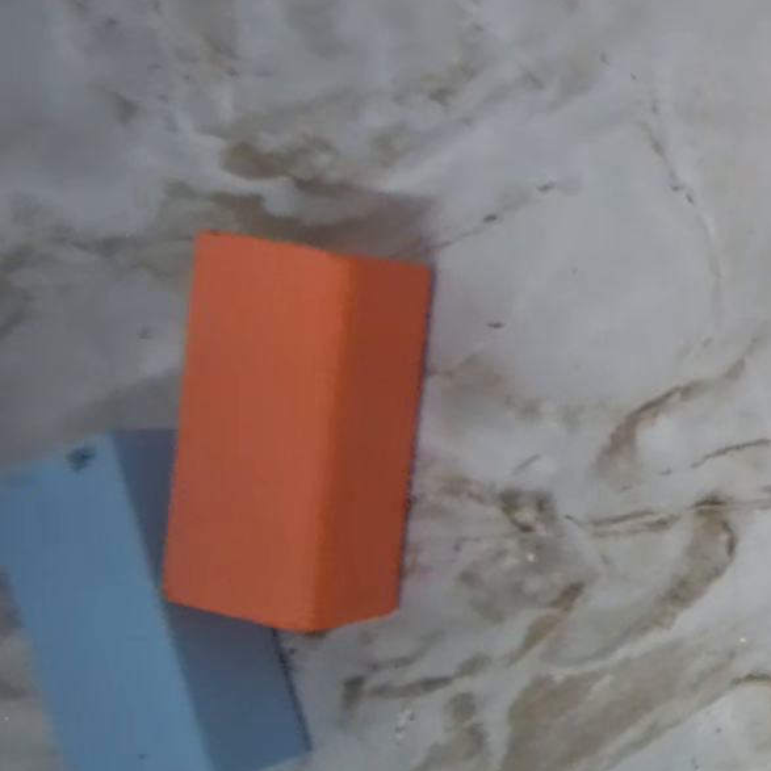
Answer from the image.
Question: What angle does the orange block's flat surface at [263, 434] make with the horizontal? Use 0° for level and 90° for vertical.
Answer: 1 degree

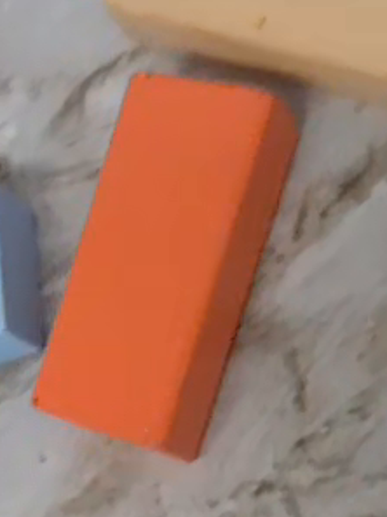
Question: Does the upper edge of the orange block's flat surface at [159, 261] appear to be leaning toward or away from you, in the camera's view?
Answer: away

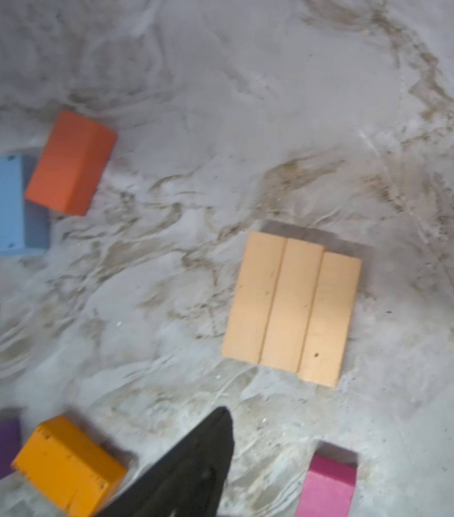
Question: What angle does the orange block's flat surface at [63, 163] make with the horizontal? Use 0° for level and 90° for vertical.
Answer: 1 degree

